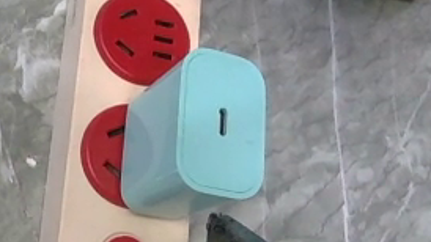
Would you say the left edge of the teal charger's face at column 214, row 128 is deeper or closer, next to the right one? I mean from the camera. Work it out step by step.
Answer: Normal (right, down, forward): x=0.52, y=-0.23, z=-0.83
Result: Closer.
